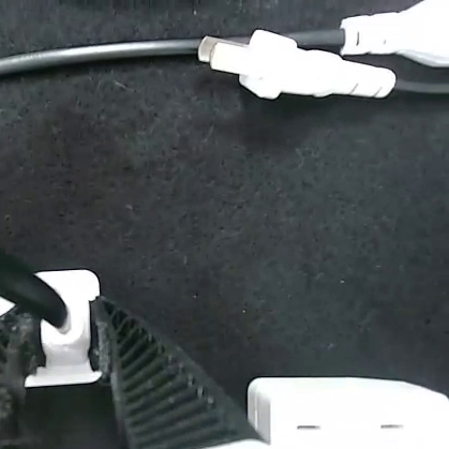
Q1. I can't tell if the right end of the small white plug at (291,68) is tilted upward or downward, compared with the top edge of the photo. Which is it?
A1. downward

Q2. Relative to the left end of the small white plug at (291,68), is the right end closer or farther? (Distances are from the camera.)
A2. farther

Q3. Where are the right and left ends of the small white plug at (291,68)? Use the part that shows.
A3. (392,89) and (198,50)

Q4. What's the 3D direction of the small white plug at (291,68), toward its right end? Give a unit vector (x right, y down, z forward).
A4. x=0.92, y=0.15, z=0.37

